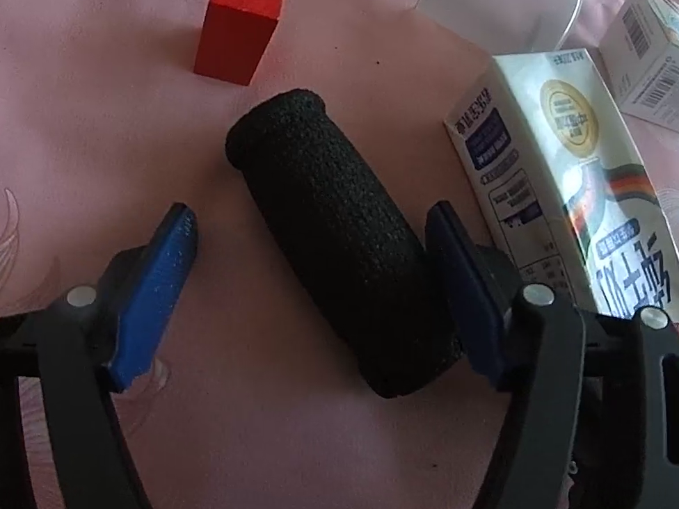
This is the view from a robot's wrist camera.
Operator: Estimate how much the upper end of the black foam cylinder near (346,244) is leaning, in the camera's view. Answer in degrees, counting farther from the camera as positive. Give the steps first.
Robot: Ends: upper (265,100); lower (430,383)
Axis, lower to upper (right, down, forward): x=-0.49, y=-0.87, z=0.01
Result: 2
